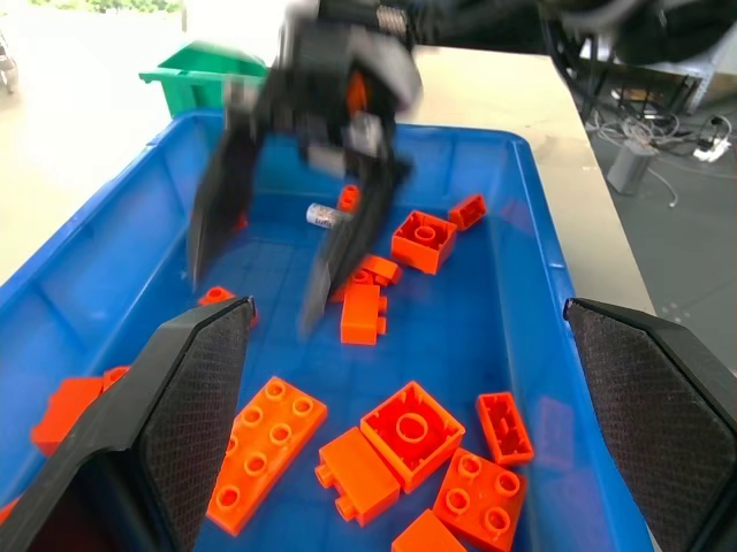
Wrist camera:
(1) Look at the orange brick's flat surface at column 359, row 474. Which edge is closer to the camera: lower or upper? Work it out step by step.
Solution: Normal (right, down, forward): [0.06, -0.71, -0.70]
Result: Lower.
